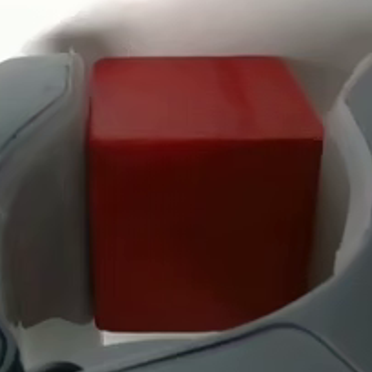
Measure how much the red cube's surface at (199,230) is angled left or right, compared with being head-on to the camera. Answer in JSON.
{"direction": "right", "degrees": 6}
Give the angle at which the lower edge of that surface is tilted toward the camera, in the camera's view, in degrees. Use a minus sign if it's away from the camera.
-29
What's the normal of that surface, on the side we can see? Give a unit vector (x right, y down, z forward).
[0.08, 0.44, -0.90]
